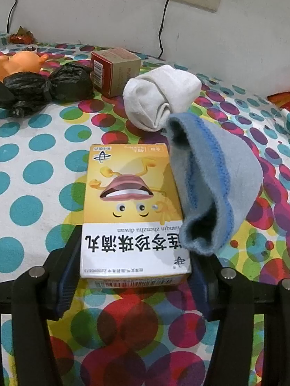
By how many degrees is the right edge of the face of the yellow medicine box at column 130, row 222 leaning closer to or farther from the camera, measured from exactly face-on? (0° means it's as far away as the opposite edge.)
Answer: 0 degrees
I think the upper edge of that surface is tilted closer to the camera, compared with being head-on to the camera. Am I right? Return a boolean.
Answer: false
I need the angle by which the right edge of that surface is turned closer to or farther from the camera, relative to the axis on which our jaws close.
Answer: 1 degree farther from the camera
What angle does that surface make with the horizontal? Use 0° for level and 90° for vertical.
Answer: 6 degrees
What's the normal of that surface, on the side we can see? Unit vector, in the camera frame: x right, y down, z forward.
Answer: (0.06, -0.57, -0.82)
